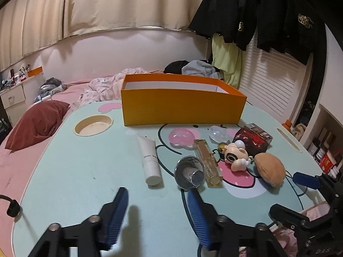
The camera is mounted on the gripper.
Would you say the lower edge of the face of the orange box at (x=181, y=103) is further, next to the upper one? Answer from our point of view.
yes
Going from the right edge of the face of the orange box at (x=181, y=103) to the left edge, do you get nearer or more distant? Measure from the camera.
nearer
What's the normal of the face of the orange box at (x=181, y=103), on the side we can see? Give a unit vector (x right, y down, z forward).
(0.21, 0.56, -0.80)
